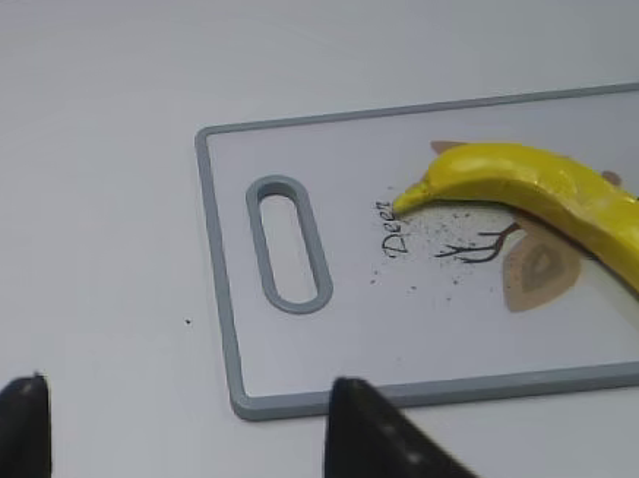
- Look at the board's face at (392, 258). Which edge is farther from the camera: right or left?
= The right edge.
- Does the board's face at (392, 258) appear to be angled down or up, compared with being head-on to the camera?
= Up.
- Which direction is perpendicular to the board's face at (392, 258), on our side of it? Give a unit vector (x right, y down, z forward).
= (0.09, -0.66, -0.75)
